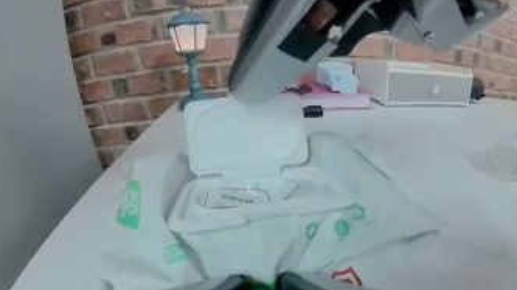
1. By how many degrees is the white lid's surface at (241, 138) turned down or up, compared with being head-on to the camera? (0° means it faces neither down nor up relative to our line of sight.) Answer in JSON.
{"direction": "none", "degrees": 0}
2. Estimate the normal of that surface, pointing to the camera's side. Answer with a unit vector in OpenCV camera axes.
[-0.01, 0.03, -1.00]
